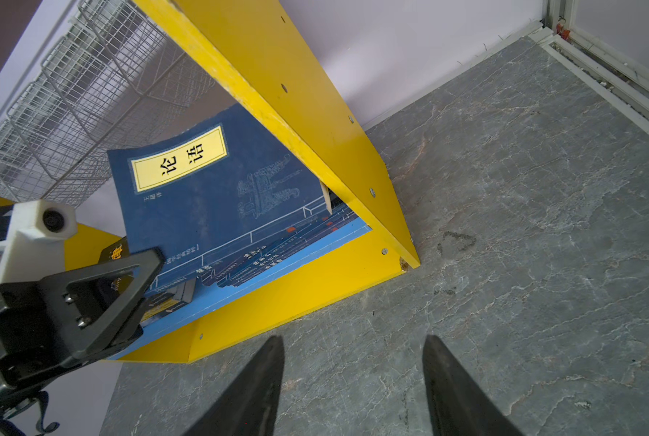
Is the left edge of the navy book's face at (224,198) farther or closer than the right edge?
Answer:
farther
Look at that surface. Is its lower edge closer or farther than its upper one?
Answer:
closer
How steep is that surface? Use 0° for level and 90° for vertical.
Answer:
25 degrees
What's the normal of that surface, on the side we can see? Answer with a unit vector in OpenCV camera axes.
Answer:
(-0.32, -0.18, -0.93)
